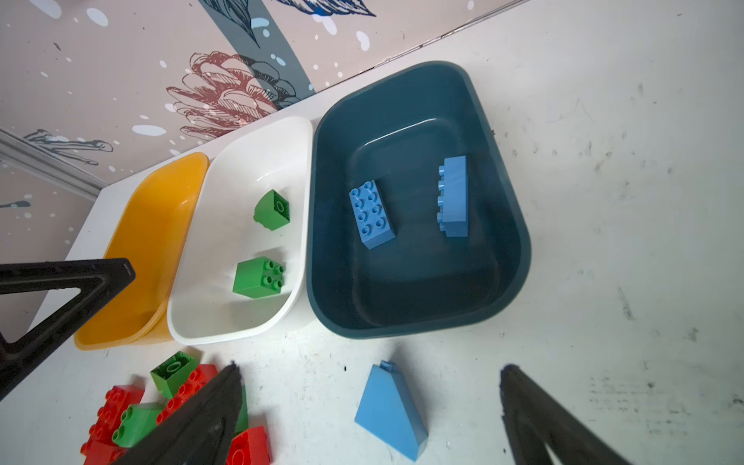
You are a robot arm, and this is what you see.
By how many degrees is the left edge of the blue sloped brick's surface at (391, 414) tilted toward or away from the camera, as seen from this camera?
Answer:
18 deg away from the camera.
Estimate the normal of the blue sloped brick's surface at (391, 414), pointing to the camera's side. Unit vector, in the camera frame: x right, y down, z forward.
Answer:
(-0.37, -0.41, -0.83)
